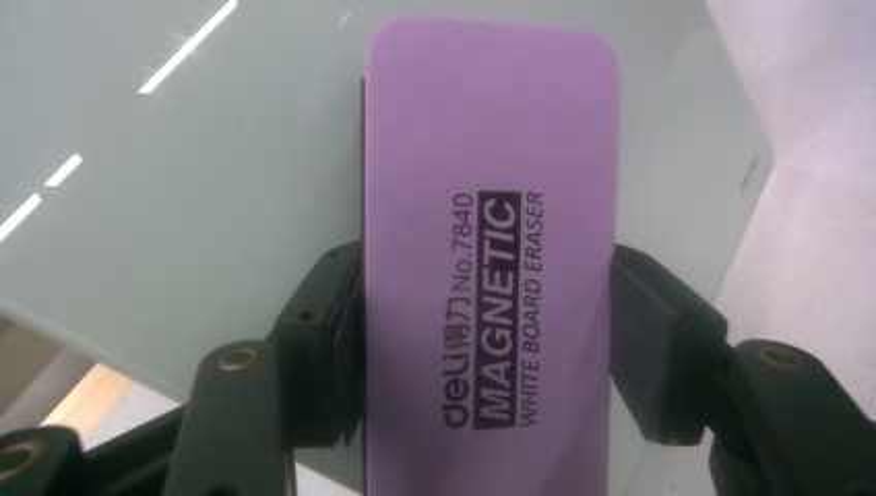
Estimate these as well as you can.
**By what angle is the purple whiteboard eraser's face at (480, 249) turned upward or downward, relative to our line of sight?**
down by 1°

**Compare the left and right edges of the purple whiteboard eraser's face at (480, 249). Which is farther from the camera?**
right

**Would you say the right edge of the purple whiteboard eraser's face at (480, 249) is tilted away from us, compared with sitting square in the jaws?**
yes

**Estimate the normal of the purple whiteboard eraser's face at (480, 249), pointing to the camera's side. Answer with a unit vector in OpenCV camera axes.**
(0.14, 0.01, -0.99)

